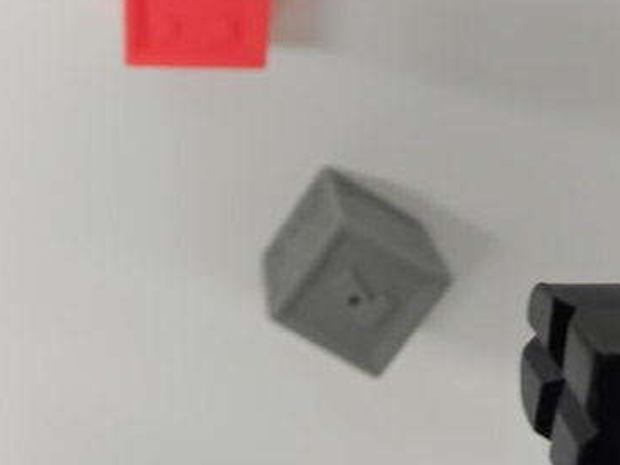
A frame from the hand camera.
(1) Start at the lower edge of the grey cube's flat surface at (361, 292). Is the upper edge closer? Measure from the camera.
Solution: Yes.
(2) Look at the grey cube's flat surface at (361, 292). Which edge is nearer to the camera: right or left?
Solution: The left edge.
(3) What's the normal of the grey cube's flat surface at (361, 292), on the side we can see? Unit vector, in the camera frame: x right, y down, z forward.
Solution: x=0.10, y=0.37, z=-0.92
